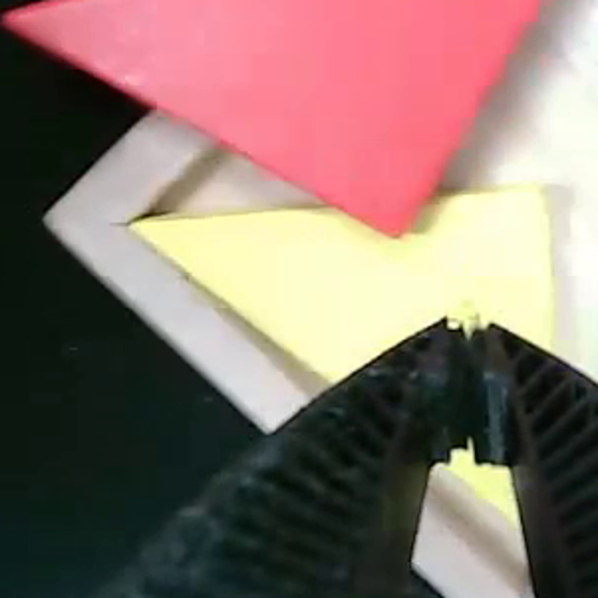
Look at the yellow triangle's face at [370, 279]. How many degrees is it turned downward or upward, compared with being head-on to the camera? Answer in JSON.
{"direction": "down", "degrees": 16}

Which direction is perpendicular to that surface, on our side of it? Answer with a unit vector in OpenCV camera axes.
(-0.17, 0.30, -0.94)

